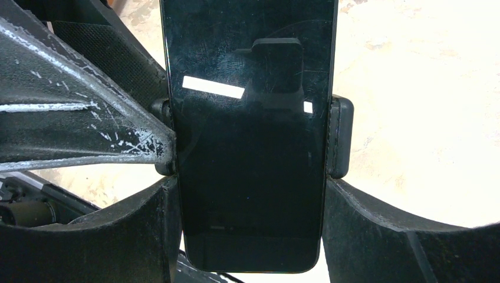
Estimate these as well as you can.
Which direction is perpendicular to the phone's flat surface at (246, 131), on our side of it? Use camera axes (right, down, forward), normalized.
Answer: x=-0.08, y=0.25, z=-0.96
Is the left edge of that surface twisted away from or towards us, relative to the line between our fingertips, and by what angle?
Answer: 3° away
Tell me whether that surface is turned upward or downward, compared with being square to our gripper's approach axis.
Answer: up
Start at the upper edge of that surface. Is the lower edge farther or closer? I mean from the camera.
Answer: farther
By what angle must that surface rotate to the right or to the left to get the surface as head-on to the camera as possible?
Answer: turn it 5° right
